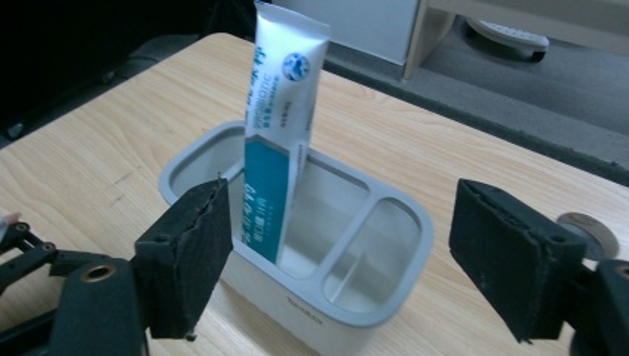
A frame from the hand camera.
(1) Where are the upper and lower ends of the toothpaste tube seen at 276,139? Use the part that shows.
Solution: 294,9 and 260,260
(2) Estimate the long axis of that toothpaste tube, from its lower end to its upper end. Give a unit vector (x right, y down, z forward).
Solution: [0.18, -0.82, -0.54]
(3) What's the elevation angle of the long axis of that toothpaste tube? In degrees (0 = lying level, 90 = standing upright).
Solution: 70°
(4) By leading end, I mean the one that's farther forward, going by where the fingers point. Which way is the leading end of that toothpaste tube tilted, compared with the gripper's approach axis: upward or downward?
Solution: downward
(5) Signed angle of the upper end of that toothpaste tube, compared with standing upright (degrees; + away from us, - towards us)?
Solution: 15
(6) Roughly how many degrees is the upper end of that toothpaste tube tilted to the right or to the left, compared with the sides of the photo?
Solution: to the right by 8°
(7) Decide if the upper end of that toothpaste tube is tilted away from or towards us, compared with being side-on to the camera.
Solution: towards us
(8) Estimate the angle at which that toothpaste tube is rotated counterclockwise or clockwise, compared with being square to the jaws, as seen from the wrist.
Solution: clockwise by 10°
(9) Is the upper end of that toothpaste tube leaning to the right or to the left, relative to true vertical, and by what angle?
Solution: to the right by 14°
